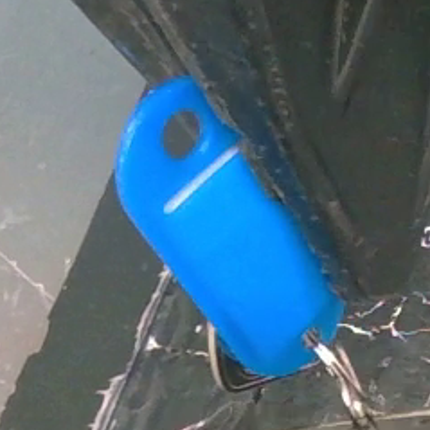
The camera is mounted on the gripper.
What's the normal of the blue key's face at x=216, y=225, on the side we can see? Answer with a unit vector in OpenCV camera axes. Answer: (0.51, 0.27, -0.82)
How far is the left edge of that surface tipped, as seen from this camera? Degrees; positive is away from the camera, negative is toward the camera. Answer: -32
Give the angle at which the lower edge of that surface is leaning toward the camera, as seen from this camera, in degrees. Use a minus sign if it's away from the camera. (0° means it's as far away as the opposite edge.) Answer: -19
